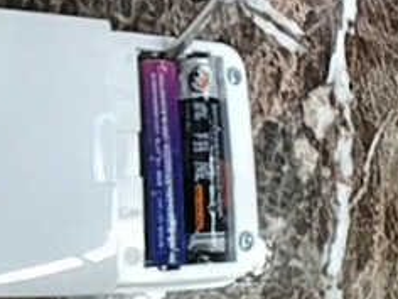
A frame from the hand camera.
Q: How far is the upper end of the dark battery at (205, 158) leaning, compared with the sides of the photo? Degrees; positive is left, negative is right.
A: 3
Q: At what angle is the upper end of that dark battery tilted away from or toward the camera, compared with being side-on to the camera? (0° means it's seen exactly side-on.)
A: away by 10°
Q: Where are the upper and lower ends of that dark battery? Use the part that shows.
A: (197, 56) and (208, 261)
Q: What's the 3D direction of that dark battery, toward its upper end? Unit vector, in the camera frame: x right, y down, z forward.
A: (-0.06, -0.98, 0.18)
